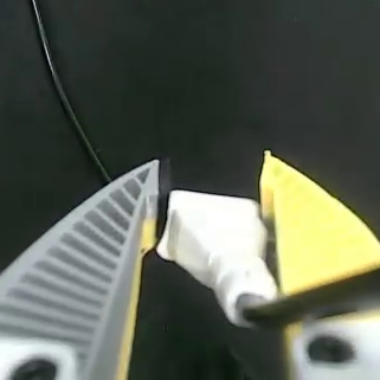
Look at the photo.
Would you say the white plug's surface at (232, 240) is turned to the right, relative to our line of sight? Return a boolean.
True
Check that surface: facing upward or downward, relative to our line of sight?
Upward
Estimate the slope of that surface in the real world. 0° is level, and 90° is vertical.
66 degrees
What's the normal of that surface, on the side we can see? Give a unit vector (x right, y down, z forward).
x=0.11, y=-0.87, z=-0.49
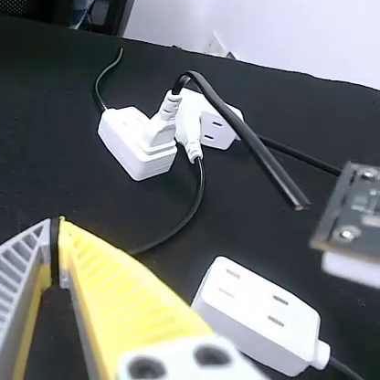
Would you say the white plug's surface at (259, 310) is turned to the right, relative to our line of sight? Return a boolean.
True
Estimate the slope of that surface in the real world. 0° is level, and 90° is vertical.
7 degrees
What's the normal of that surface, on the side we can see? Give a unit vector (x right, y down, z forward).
x=0.28, y=-0.73, z=-0.63
